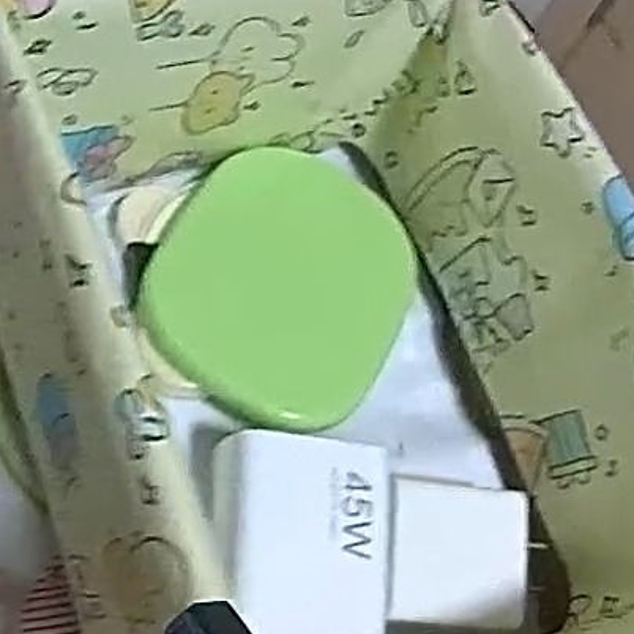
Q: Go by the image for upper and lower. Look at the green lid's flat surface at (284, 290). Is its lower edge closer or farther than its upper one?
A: closer
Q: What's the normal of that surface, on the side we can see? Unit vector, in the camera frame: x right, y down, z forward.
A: x=0.38, y=-0.47, z=-0.80
